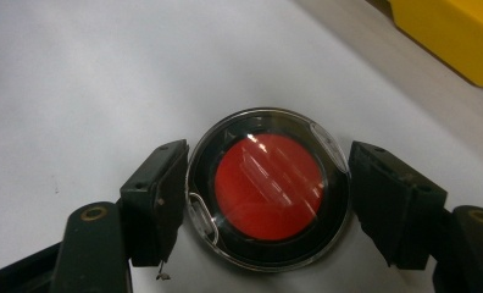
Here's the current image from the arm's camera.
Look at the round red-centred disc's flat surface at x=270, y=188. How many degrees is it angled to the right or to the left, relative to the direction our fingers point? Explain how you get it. Normal (right, down, forward): x=-0.02, y=-0.34, z=-0.94
Fingers: x=-0.01, y=-0.31, z=0.95
Result: Left by 2°
